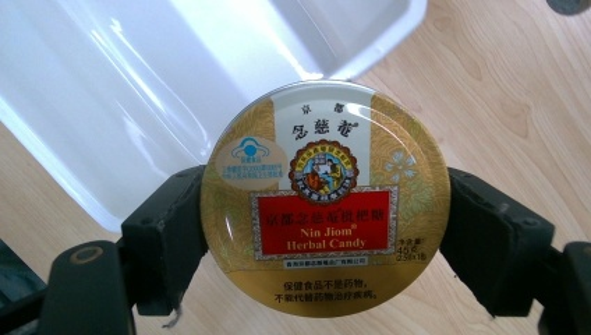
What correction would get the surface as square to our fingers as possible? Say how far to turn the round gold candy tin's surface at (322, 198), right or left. turn it left by 1°
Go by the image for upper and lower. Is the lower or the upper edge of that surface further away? lower
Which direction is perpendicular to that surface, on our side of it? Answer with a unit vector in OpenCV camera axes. [0.02, 0.24, -0.97]
